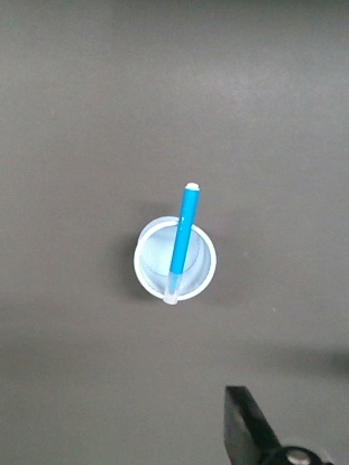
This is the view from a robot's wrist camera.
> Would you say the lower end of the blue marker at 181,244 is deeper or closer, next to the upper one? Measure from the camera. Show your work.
Ends: lower 169,304; upper 193,183
Axis, upper to lower (right, down, forward): (-0.18, 0.96, 0.24)
Result: Deeper
